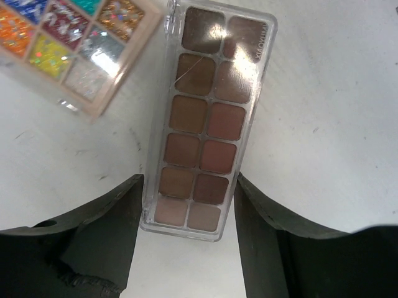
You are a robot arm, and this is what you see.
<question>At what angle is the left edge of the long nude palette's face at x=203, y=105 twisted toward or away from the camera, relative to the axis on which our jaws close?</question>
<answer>away from the camera by 2°</answer>
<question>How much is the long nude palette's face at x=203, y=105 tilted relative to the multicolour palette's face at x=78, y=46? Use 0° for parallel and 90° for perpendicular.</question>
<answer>11°</answer>
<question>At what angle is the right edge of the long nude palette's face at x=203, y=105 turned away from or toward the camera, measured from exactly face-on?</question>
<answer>toward the camera by 1°</answer>
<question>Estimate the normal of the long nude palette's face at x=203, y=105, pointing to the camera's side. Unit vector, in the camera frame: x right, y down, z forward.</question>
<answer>x=-0.04, y=0.31, z=-0.95</answer>
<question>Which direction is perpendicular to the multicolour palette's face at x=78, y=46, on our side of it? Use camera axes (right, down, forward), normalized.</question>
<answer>x=0.08, y=0.44, z=-0.89</answer>
